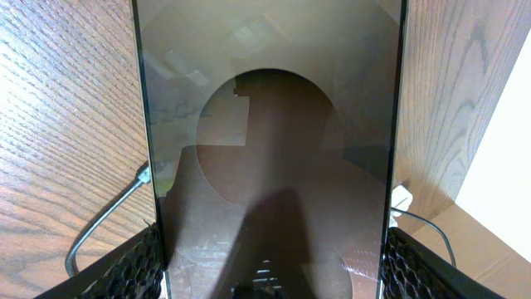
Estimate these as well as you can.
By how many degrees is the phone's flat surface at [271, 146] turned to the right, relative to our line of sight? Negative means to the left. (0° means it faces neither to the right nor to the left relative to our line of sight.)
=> 0
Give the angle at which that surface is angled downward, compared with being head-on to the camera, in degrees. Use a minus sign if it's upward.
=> 13
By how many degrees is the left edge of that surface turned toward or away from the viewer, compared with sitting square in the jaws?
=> 1° away from the viewer
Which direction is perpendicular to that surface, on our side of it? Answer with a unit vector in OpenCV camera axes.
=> [-0.02, 0.24, -0.97]
